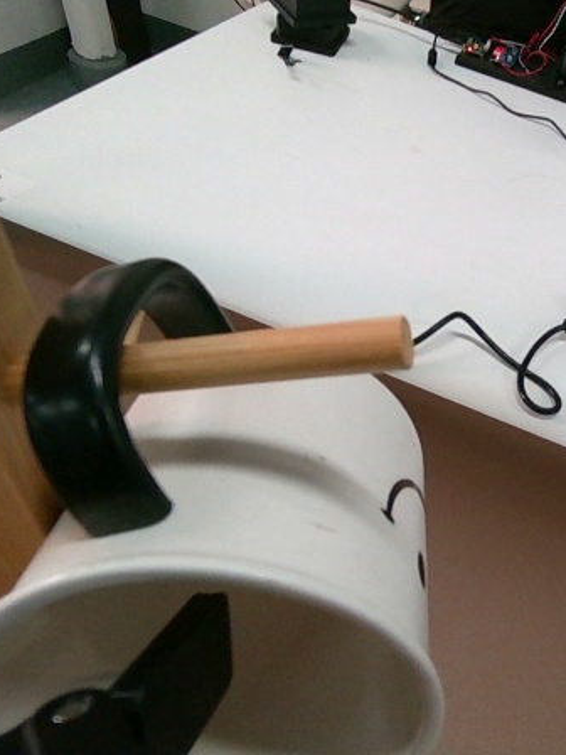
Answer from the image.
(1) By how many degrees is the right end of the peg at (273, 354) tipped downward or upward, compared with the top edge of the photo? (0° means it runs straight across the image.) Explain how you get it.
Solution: Ends: right (411, 339); left (120, 371)
Result: Up by 6°.
